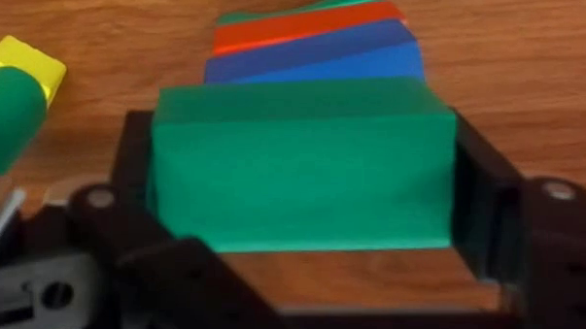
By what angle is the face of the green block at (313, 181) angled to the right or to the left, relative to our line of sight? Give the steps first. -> Normal (right, down, forward): x=0.16, y=0.25, z=-0.96
Result: 11° right
